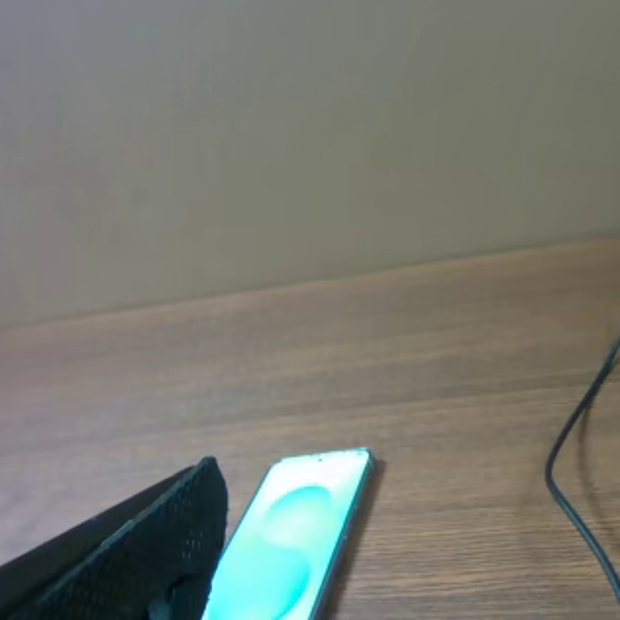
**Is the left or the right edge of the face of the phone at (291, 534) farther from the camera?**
Left.

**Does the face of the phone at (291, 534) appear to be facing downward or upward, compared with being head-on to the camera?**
Up.

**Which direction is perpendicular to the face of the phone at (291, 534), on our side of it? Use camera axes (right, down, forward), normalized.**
x=-0.36, y=-0.85, z=-0.39

